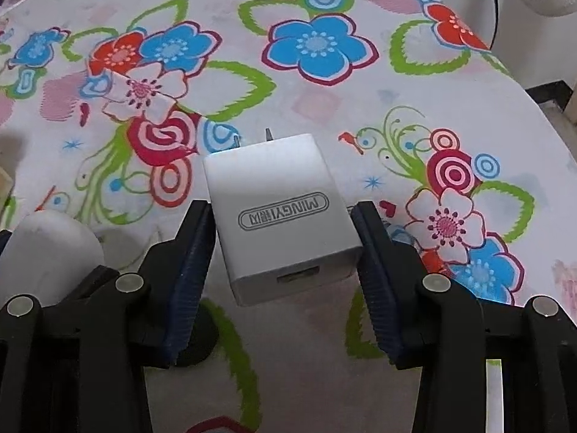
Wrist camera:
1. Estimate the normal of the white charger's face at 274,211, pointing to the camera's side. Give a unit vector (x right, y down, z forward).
(-0.04, -0.43, -0.90)
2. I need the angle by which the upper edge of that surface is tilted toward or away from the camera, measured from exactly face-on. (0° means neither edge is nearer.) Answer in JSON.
{"direction": "away", "degrees": 26}
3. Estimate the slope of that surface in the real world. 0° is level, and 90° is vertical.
5 degrees
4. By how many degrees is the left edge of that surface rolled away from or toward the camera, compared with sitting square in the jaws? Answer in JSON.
{"direction": "away", "degrees": 3}
